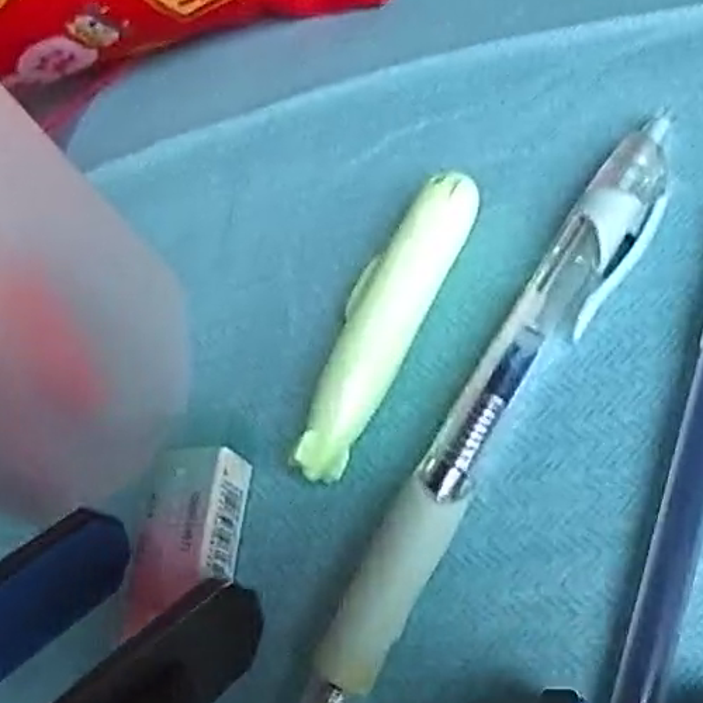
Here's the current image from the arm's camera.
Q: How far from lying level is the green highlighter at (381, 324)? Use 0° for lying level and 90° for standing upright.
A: 2°
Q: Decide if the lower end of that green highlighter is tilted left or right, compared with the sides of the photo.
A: left
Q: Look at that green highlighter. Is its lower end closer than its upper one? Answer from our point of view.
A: yes
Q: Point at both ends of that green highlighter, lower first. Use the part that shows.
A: (309, 479) and (461, 173)
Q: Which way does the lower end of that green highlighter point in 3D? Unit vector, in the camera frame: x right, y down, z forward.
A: (-0.43, 0.87, -0.25)
